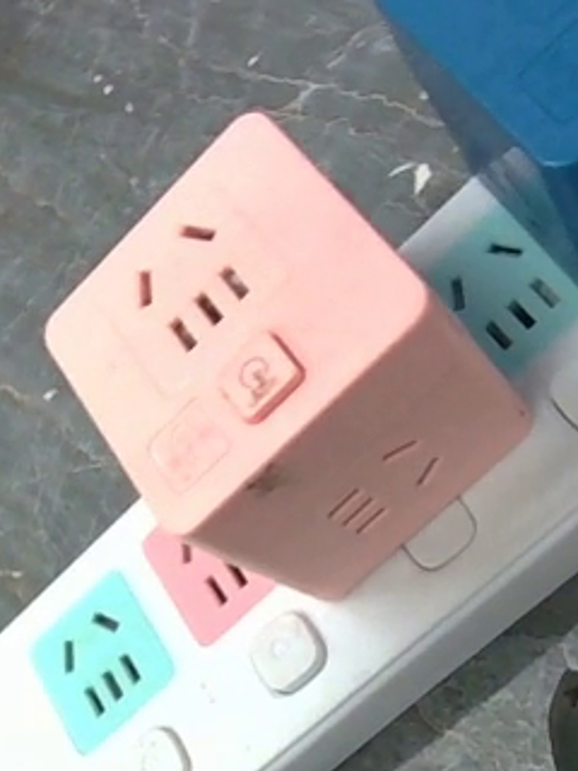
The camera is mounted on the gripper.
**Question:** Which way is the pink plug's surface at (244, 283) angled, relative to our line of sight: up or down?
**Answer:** Up.

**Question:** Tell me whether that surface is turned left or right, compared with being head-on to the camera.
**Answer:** Left.

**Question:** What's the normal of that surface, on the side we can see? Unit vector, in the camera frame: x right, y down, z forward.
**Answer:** (-0.46, -0.36, -0.81)

